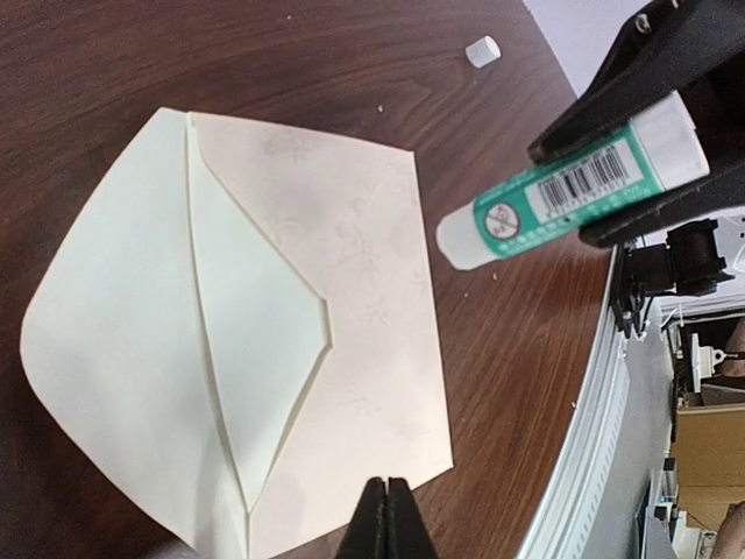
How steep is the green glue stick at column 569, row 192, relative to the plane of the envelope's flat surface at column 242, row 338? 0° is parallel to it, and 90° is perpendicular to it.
83°.
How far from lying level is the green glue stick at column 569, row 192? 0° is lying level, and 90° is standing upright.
84°.
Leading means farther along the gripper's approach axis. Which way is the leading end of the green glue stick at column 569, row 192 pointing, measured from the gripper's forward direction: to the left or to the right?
Left.
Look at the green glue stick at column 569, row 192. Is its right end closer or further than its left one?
Closer.
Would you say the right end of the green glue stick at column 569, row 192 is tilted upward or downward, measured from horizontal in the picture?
Up.
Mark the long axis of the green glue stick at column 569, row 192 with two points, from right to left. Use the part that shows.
column 699, row 135 and column 440, row 250
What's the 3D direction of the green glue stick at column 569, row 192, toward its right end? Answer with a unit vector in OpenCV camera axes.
x=0.60, y=-0.28, z=-0.74
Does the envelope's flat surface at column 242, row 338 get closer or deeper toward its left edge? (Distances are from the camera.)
Closer.
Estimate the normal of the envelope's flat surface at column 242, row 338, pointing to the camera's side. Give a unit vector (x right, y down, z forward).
x=0.65, y=-0.17, z=-0.74
